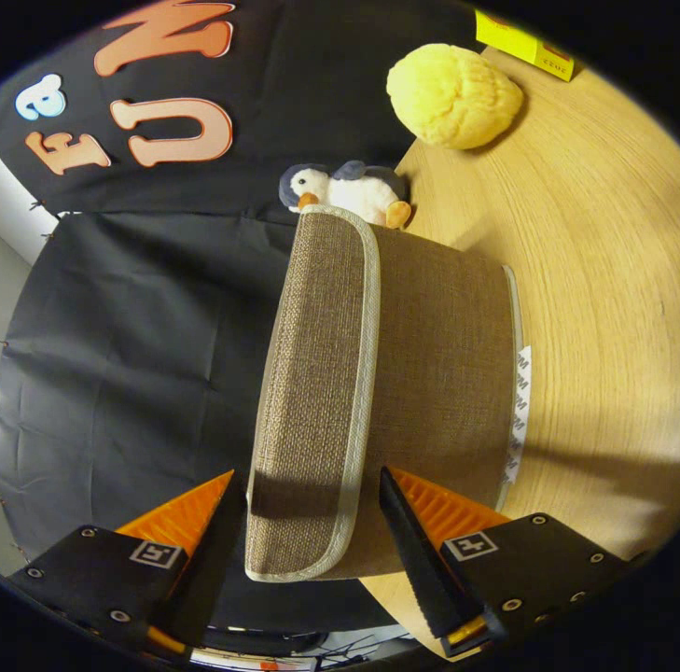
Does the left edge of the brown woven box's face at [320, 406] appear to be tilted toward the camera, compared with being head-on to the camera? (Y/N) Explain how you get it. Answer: Normal (right, down, forward): [0.24, -0.24, -0.94]
Result: Y
